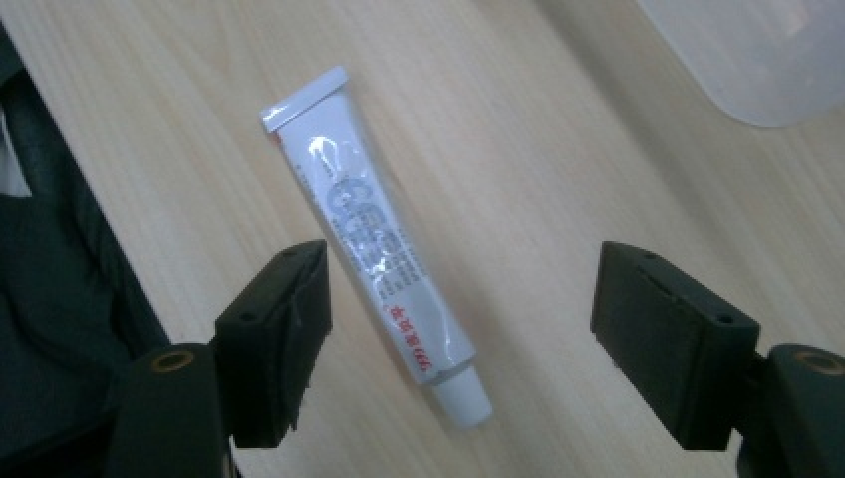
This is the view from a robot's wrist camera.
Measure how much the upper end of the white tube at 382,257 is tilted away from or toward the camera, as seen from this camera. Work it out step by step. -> Ends: upper 291,88; lower 474,425
Axis, lower to upper (right, down, forward): x=-0.49, y=-0.85, z=0.21
Result: 15° away.
